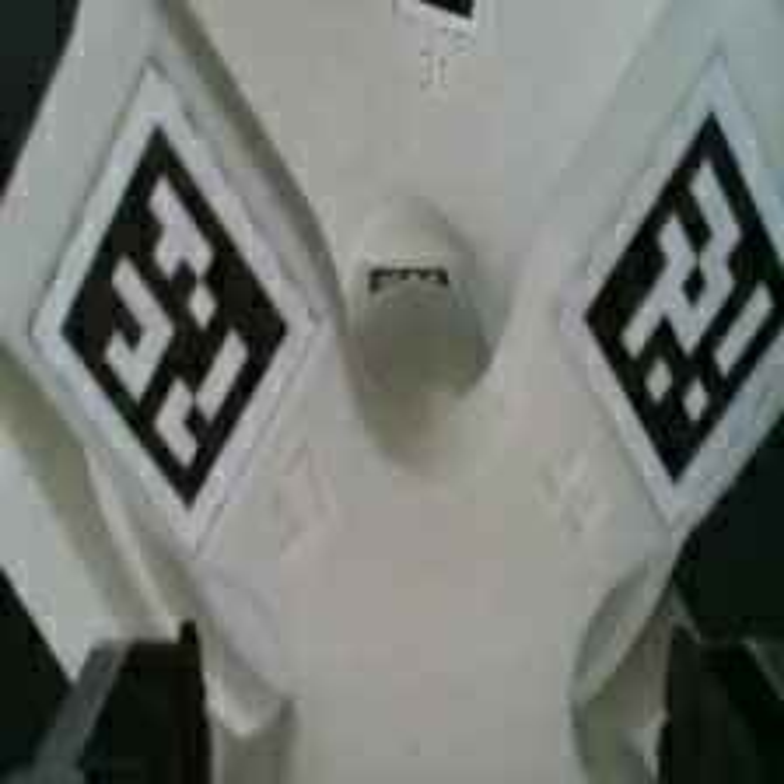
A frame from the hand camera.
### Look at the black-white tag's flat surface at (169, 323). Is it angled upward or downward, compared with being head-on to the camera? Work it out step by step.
Normal (right, down, forward): [0.03, 0.35, -0.94]
Result: Down.

